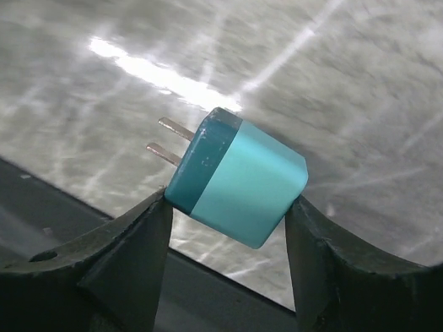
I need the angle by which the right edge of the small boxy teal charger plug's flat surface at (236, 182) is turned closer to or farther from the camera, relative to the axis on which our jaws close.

Closer to the camera by 3 degrees.

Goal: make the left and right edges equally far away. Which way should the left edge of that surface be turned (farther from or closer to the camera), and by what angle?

Turn it closer to the camera by 4 degrees.

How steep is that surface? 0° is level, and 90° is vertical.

10 degrees.

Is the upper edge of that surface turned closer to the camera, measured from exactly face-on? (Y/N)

Y

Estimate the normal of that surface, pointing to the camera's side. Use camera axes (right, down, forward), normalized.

x=-0.11, y=0.35, z=-0.93

